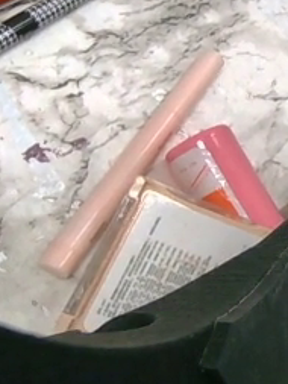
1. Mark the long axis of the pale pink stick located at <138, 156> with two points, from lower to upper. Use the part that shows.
<49, 272> and <216, 53>
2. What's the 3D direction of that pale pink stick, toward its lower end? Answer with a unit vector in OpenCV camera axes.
x=-0.50, y=0.78, z=-0.37
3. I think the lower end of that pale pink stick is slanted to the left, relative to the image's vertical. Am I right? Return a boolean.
true
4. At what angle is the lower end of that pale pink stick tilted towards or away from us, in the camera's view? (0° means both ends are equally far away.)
25° towards
